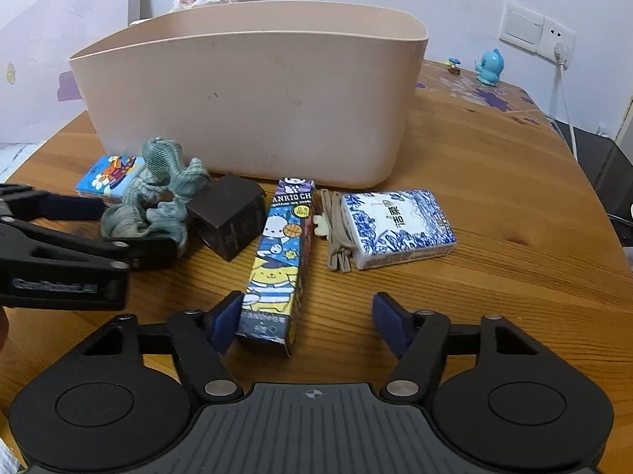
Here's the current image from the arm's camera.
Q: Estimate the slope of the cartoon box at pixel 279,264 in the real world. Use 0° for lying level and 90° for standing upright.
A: 3°
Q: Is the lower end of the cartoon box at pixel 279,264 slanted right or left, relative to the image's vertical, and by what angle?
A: 12° left
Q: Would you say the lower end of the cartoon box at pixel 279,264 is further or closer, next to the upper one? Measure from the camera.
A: Closer
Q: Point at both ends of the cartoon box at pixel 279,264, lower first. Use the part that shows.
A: 262,351 and 298,178
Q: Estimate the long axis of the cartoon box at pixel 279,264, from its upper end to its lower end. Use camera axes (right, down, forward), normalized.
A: x=-0.08, y=0.71, z=-0.70
